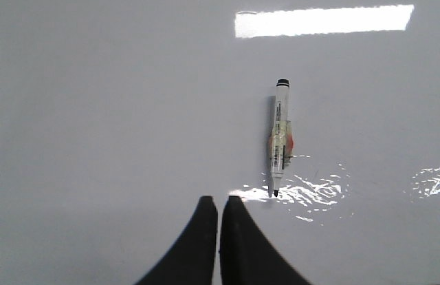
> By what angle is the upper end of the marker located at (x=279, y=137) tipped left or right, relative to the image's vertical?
Right by 4 degrees.
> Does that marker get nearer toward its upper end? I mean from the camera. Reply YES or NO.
NO
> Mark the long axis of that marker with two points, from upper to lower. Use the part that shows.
(x=283, y=79) and (x=275, y=196)
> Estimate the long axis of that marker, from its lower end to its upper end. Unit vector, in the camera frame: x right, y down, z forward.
[0.10, -0.98, 0.15]
